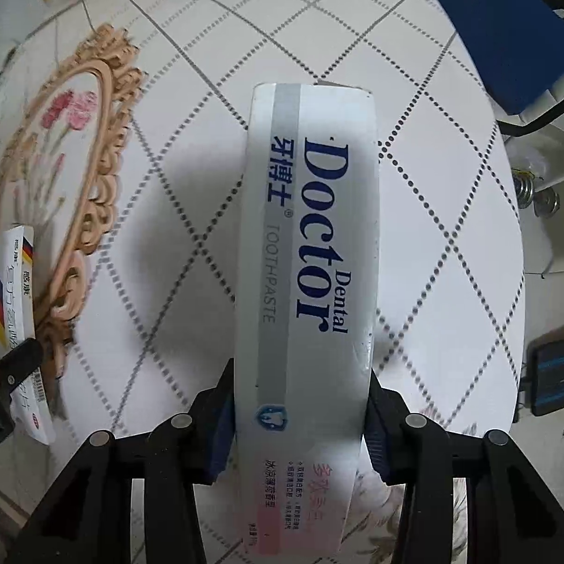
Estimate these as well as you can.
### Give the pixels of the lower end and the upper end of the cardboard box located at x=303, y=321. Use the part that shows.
x=287, y=556 and x=315, y=84

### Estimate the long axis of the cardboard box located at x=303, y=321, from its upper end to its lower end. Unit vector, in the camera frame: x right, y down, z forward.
(-0.05, 1.00, 0.02)

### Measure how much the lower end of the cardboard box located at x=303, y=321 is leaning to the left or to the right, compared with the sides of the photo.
3 degrees to the left

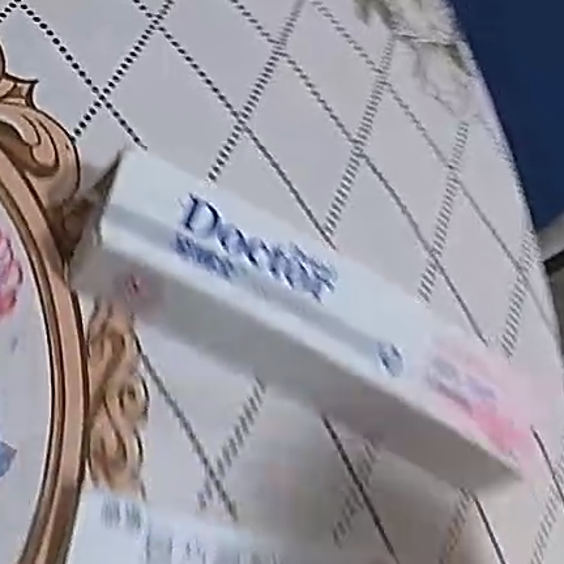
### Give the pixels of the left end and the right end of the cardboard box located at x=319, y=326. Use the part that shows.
x=93, y=204 and x=530, y=464

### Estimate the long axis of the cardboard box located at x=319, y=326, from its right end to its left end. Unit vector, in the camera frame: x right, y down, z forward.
(-0.84, -0.44, -0.31)

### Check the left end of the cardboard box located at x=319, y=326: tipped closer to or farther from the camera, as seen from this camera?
closer to the camera

